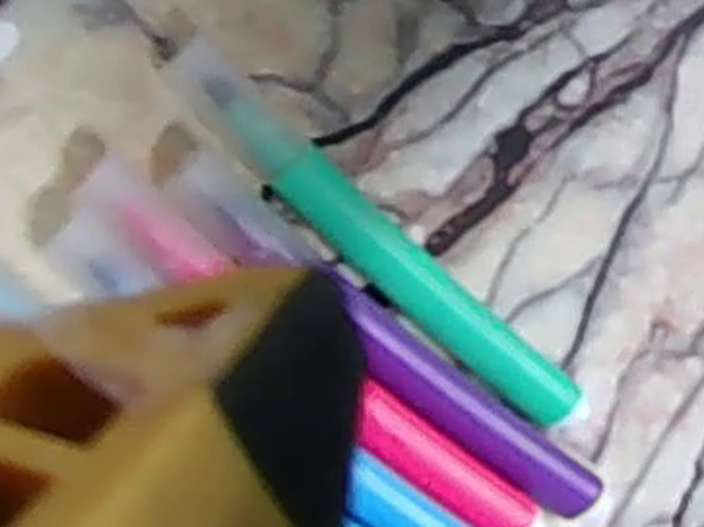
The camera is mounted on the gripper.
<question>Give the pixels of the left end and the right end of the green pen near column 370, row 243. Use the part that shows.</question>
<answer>column 179, row 52 and column 575, row 417</answer>
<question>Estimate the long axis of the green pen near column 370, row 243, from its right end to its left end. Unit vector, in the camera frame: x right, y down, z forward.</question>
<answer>x=-0.71, y=-0.66, z=-0.24</answer>
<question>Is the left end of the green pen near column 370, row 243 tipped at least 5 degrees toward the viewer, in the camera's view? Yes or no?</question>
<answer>Yes.</answer>
